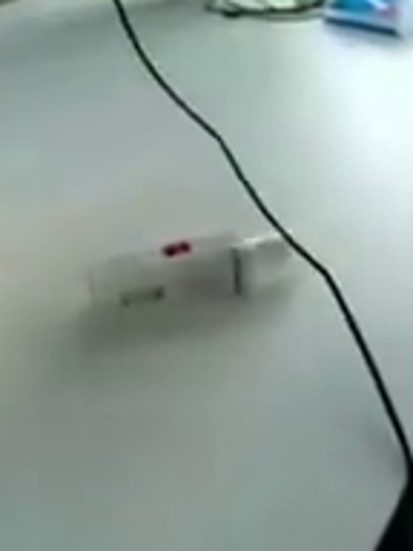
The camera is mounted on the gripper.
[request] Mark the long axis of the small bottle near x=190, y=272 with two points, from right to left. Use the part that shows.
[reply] x=292, y=259 and x=89, y=288
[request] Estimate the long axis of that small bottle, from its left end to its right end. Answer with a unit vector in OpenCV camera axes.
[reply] x=0.97, y=-0.15, z=0.17
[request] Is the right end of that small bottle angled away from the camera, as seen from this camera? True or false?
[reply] true
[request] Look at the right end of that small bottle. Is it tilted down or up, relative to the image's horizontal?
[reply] up
